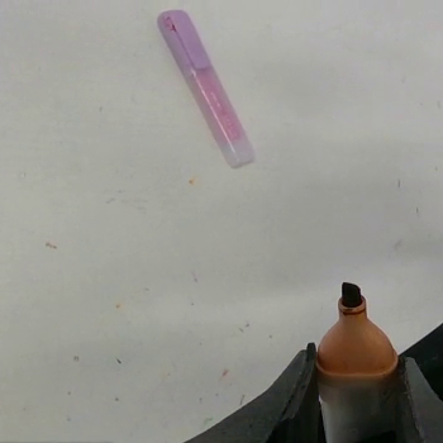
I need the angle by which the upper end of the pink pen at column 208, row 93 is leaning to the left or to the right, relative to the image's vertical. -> To the left by 27°.
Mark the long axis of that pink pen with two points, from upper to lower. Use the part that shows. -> column 167, row 10 and column 244, row 164
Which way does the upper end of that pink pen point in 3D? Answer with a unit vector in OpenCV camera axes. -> x=-0.45, y=-0.89, z=-0.07
